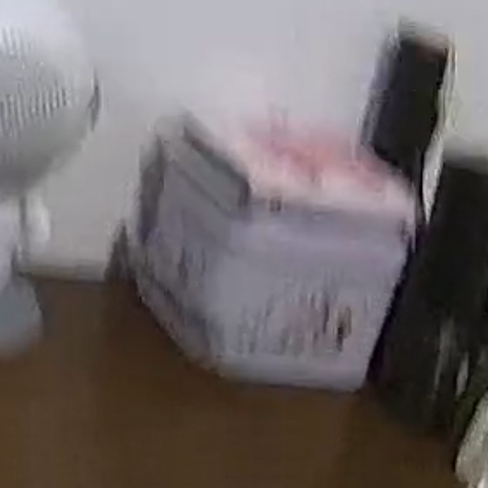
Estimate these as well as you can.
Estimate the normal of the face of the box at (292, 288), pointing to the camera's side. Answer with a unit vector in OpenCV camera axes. (0.52, 0.36, -0.78)
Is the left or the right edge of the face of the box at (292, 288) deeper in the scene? Right.
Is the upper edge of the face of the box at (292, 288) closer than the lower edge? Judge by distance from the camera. Yes.
